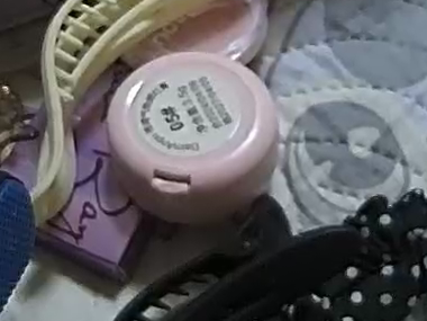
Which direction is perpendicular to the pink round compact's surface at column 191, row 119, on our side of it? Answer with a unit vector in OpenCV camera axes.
(-0.06, -0.53, -0.85)
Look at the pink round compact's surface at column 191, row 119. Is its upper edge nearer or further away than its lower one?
Further away
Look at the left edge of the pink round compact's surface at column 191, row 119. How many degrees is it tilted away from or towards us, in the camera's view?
Away by 5 degrees
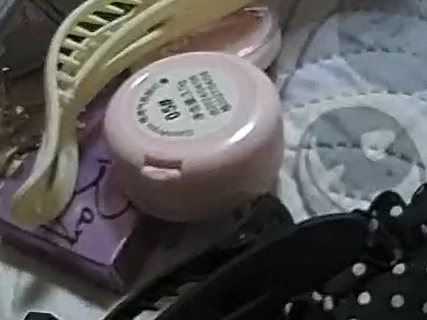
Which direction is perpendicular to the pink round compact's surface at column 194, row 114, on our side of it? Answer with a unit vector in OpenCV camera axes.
(-0.15, -0.65, -0.74)
